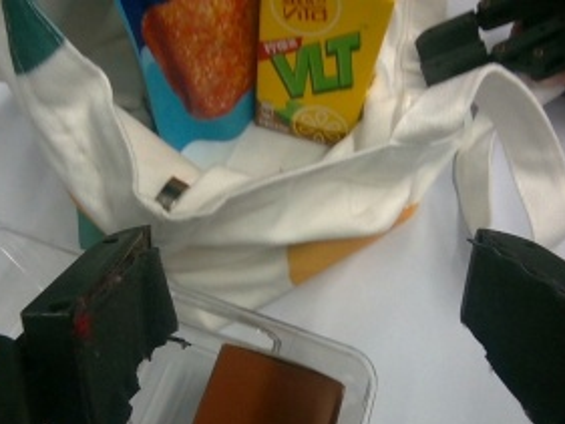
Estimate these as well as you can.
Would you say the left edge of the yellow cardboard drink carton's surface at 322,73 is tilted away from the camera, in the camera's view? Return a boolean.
True

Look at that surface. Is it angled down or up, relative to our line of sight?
Down.

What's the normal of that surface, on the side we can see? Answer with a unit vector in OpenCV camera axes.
(-0.29, 0.78, -0.55)

